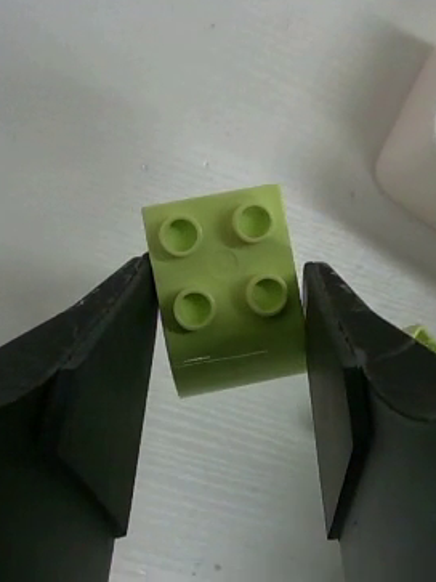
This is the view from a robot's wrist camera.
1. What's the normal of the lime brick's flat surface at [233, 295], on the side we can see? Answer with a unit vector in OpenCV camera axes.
x=0.02, y=0.14, z=-0.99
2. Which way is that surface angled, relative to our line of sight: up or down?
Down
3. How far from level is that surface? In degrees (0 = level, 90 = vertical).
19°
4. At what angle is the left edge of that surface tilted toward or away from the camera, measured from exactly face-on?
Toward the camera by 3°
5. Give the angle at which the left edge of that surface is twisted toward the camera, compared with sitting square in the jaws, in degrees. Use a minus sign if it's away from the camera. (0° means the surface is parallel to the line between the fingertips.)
6
